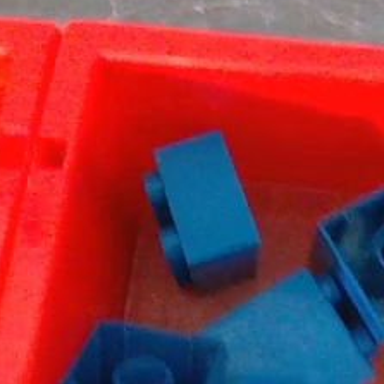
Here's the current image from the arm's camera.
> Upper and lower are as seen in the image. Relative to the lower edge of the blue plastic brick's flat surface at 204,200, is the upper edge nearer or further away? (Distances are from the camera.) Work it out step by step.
Normal (right, down, forward): [-0.08, -0.31, -0.95]
Result: Further away.
